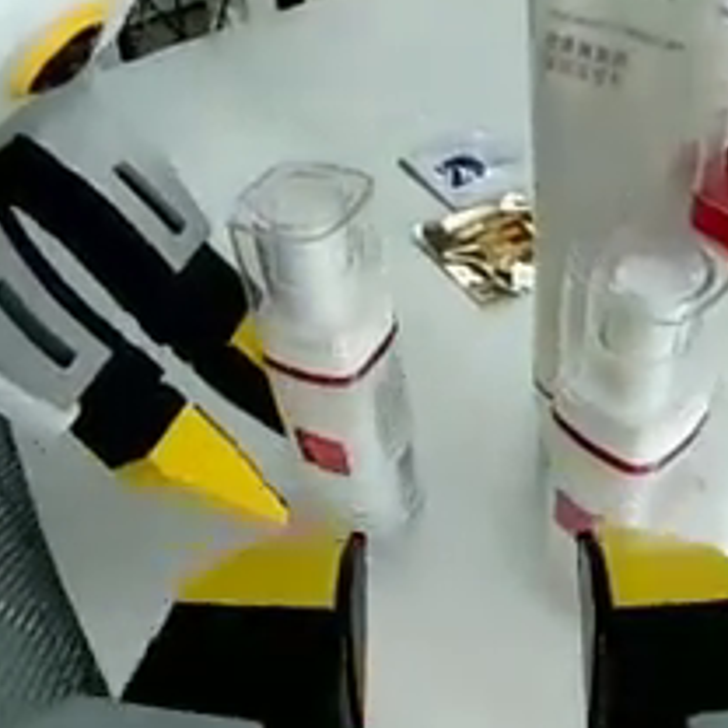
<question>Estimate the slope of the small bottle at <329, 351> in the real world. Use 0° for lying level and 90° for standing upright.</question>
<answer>87°.</answer>
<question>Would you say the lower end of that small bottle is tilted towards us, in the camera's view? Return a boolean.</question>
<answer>False</answer>
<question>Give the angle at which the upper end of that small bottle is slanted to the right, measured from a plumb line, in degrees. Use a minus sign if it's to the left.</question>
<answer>-1</answer>
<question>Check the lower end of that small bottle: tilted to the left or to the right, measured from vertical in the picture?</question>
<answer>To the right.</answer>
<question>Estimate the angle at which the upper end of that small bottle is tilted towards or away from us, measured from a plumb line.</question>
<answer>3° away from us.</answer>
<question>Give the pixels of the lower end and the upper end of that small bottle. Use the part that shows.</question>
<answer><382, 534> and <284, 164></answer>
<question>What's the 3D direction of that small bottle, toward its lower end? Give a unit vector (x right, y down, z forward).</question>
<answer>[0.16, 0.72, 0.68]</answer>
